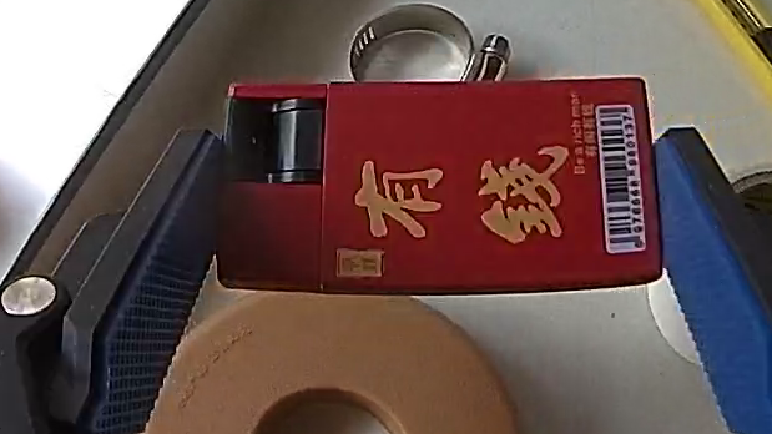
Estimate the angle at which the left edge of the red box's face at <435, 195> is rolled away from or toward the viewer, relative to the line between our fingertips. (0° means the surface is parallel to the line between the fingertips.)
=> 0 degrees
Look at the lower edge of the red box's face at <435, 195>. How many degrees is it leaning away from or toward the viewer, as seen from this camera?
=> 13 degrees toward
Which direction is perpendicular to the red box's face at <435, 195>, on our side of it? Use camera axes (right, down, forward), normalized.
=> x=-0.05, y=-0.19, z=-0.98
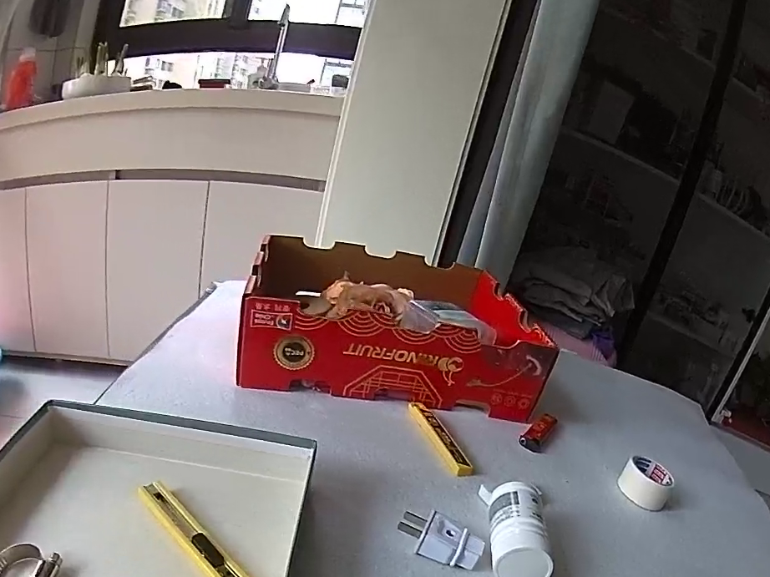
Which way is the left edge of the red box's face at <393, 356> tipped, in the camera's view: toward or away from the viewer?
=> toward
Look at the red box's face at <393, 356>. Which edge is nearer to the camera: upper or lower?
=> upper
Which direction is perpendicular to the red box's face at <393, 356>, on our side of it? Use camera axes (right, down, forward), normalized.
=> x=0.12, y=0.35, z=-0.93
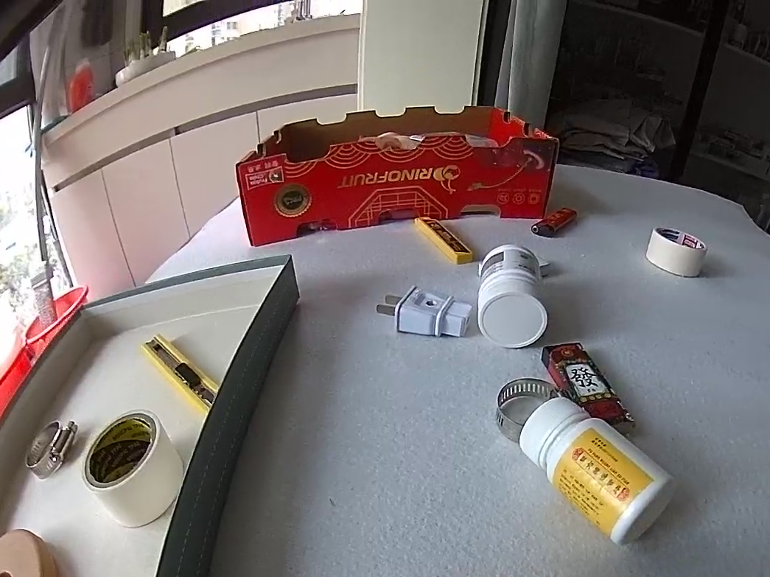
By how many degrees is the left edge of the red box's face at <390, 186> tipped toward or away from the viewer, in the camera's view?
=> 3 degrees toward
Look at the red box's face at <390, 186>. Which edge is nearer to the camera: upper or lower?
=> upper
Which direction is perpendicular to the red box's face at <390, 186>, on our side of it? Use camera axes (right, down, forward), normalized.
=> x=0.06, y=0.51, z=-0.86
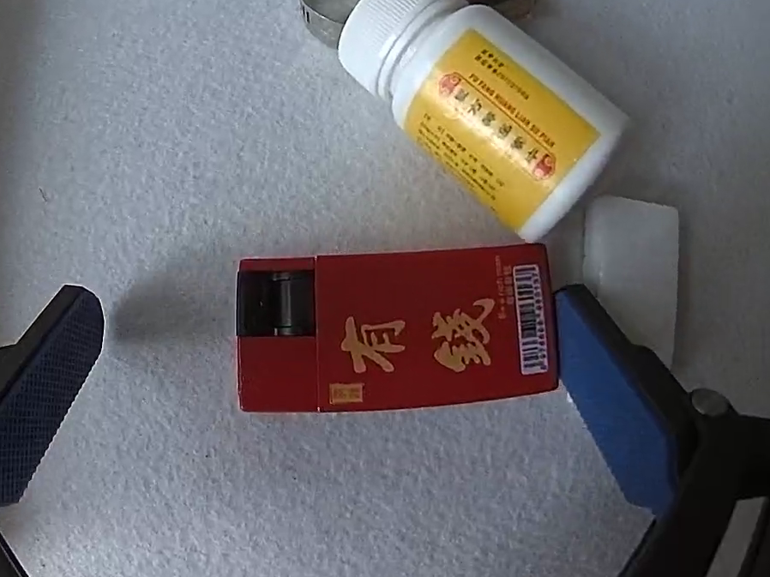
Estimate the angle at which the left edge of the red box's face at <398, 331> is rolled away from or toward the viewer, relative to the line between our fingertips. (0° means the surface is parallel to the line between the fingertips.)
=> 3 degrees away
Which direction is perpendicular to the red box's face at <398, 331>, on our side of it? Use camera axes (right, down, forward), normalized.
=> x=0.08, y=-0.12, z=-0.99
